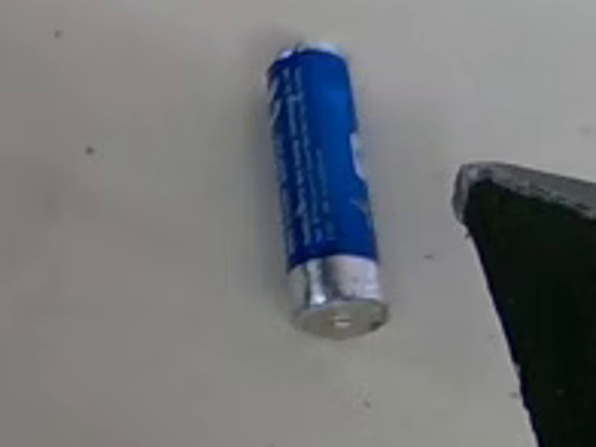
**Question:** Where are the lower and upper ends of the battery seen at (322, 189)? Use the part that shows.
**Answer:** (343, 336) and (300, 45)

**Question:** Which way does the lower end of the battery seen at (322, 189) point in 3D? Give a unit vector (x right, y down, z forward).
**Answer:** [0.10, 0.87, -0.47]

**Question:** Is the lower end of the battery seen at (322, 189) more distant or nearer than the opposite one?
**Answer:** nearer

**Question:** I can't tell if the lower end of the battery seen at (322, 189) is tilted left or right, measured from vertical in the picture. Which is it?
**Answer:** right

